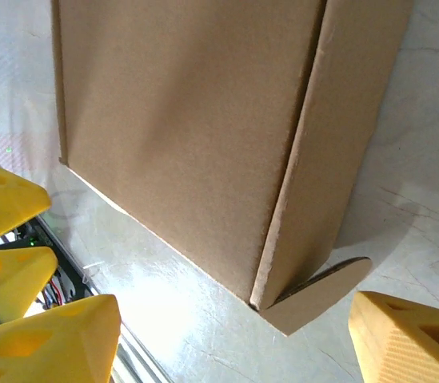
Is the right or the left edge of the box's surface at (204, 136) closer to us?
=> right
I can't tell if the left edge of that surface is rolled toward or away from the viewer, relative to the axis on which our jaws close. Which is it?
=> away
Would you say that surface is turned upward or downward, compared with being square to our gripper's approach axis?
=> up
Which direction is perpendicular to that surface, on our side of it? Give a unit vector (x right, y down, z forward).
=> [-0.69, 0.17, -0.70]
